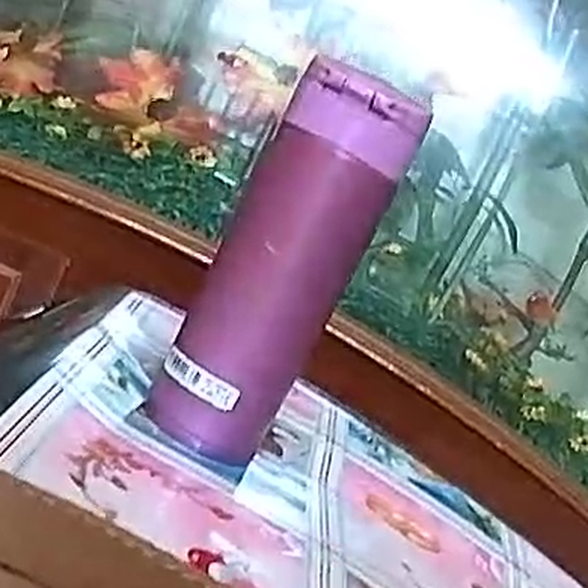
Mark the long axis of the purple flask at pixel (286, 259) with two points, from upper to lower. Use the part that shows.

(377, 73) and (188, 448)

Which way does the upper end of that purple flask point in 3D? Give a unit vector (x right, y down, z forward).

(0.48, -0.87, -0.12)

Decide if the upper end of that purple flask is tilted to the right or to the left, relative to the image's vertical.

To the right.

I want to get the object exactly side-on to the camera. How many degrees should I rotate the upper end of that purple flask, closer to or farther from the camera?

Turn it farther from the camera by 6°.

